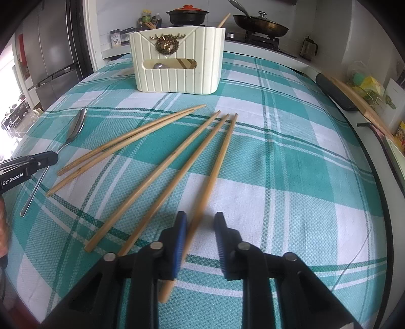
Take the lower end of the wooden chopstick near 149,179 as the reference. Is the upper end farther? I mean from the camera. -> Yes
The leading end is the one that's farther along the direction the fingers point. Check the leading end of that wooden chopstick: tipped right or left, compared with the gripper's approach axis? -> Right
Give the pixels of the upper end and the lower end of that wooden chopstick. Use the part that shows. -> 220,111 and 86,251
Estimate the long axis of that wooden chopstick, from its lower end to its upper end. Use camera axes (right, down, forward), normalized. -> [0.56, -0.65, 0.52]
